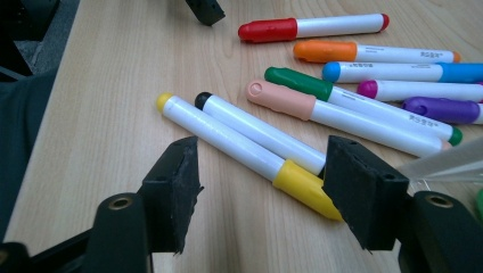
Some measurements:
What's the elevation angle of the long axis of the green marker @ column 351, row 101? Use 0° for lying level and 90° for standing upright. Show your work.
Ends: left column 266, row 70; right column 461, row 139
Axis, right to left (right, down, forward): (-0.92, -0.37, 0.14)
Up: (0.07, -0.49, -0.87)
Result: 0 degrees

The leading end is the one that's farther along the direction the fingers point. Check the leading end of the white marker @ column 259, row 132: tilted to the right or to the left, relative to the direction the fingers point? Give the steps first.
Ends: left column 196, row 97; right column 324, row 167
Axis, right to left (right, down, forward): (-0.85, -0.48, 0.21)
Fingers: (-0.01, -0.31, 0.95)
Result: left

